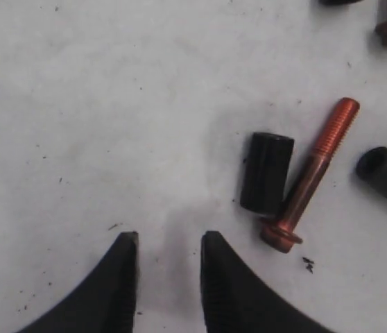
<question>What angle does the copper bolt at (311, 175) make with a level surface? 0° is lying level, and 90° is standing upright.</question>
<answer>8°</answer>
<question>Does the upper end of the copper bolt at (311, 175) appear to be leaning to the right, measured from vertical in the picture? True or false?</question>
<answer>true</answer>
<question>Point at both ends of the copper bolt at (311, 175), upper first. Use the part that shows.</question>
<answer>(350, 98) and (273, 247)</answer>
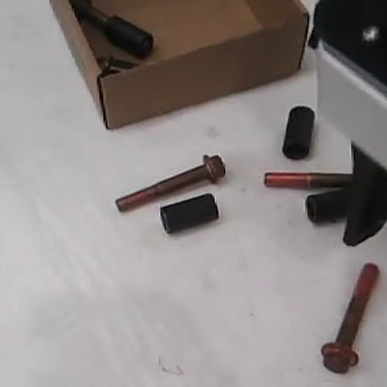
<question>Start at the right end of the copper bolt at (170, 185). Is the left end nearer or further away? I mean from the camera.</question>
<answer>nearer</answer>
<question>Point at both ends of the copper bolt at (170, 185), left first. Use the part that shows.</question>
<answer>(117, 207) and (224, 164)</answer>
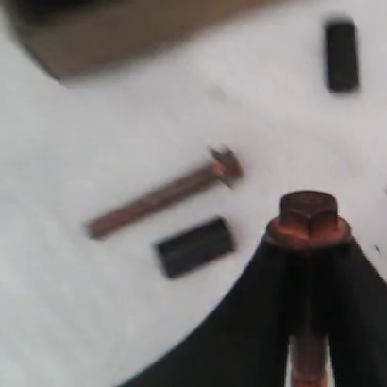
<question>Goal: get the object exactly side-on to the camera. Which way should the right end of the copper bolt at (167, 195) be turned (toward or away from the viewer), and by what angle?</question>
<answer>turn it 2° away from the viewer</answer>
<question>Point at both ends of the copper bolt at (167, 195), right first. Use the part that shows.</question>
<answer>(238, 162) and (88, 233)</answer>
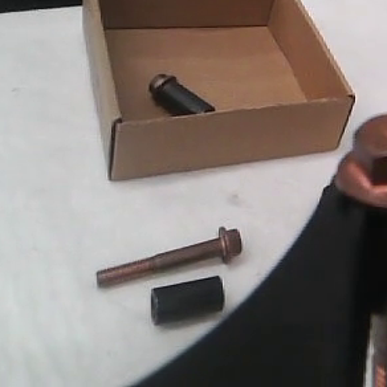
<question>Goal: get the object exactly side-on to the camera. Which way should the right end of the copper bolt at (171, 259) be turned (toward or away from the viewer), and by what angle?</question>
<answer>turn it 8° toward the viewer</answer>
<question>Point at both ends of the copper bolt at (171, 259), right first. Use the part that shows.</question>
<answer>(241, 241) and (96, 279)</answer>
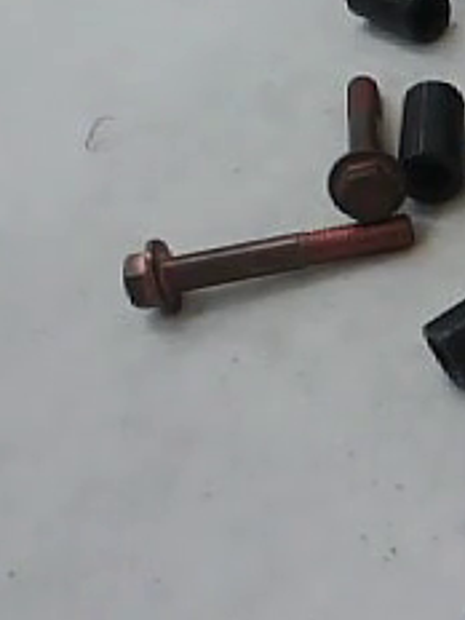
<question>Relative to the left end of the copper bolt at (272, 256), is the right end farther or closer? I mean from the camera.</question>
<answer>closer</answer>
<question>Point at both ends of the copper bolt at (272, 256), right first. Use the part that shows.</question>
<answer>(413, 230) and (124, 284)</answer>
